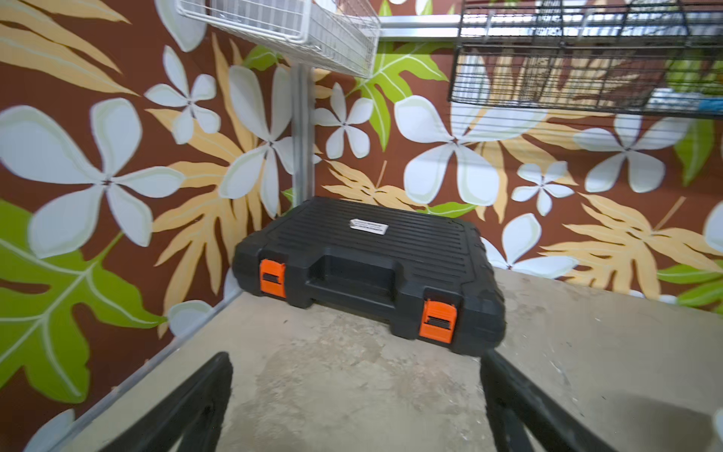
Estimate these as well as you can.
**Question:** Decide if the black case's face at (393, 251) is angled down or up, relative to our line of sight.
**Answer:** up

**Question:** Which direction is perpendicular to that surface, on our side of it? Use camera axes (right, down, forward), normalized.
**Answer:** [0.07, -0.92, -0.39]

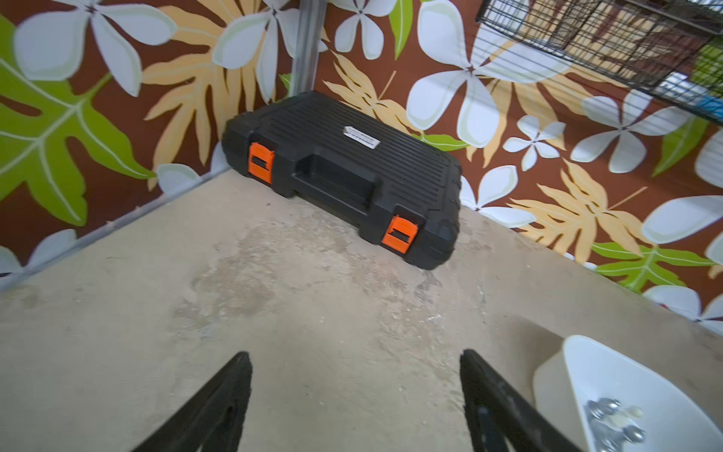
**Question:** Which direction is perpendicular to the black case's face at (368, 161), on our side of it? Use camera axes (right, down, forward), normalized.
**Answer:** [0.30, -0.71, -0.64]

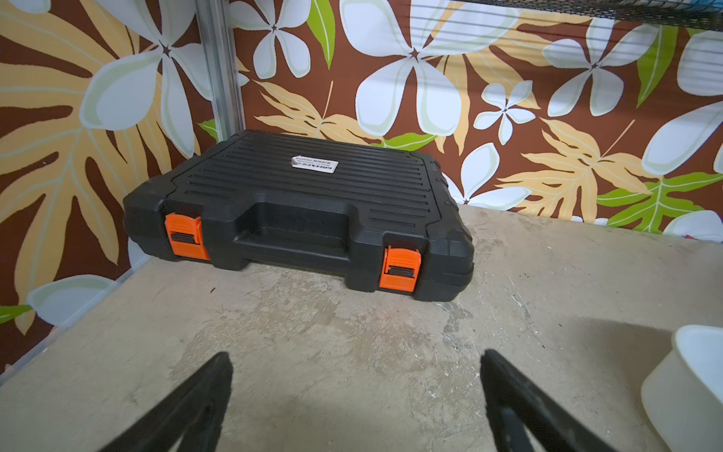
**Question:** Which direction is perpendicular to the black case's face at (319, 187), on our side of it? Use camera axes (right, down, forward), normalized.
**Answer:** [0.10, -0.82, -0.56]

